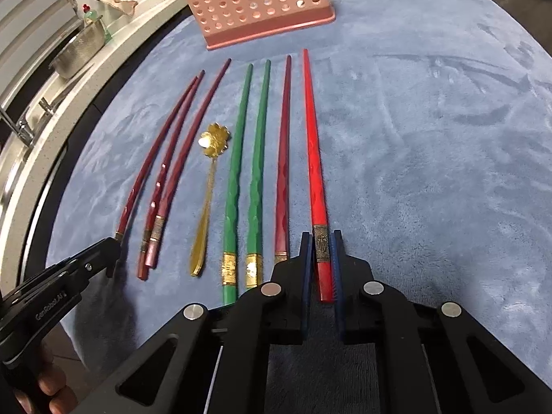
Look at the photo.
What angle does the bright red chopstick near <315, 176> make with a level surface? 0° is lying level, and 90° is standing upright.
3°
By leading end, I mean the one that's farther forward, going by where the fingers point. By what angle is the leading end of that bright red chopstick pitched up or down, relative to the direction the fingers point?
40° up
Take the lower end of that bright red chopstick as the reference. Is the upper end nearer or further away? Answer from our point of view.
further away
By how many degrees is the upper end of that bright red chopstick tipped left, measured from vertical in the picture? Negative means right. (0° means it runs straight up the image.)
5
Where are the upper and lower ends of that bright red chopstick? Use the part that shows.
<305, 49> and <326, 303>
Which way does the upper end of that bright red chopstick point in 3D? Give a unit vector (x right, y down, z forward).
(0.02, -0.87, 0.49)
